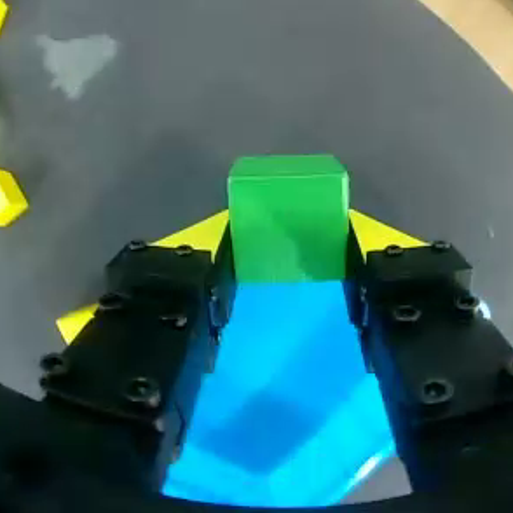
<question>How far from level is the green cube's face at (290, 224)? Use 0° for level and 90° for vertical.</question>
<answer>16°</answer>
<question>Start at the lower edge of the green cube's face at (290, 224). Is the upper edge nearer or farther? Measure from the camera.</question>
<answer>nearer</answer>
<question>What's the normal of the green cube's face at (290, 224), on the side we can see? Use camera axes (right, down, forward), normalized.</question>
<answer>[-0.07, 0.36, -0.93]</answer>
